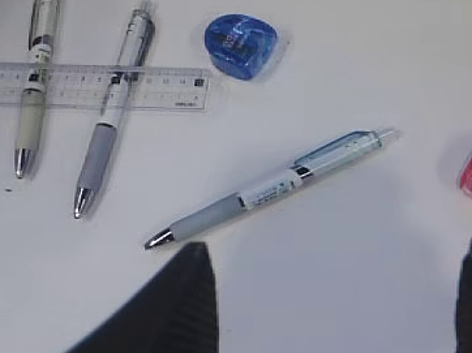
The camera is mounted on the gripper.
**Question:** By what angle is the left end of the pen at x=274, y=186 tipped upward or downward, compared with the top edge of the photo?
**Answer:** 26 deg downward

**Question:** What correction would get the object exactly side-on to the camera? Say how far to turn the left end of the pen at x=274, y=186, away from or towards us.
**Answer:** turn it 3 deg away from us

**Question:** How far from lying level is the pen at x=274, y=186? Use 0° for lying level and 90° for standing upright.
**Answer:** 1 deg

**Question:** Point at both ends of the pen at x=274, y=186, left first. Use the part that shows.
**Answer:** x=146, y=249 and x=394, y=126

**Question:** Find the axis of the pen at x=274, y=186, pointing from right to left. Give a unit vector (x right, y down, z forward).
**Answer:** (-0.90, 0.44, -0.01)

